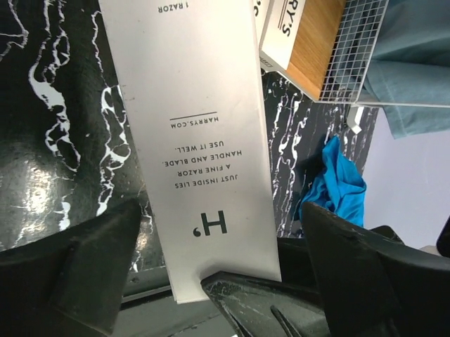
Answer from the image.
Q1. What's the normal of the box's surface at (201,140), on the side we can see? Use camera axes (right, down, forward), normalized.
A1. [0.03, 0.33, -0.94]

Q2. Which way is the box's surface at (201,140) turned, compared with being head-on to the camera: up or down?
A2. down

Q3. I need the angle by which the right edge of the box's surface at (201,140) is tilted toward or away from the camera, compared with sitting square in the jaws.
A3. 2 deg away from the camera

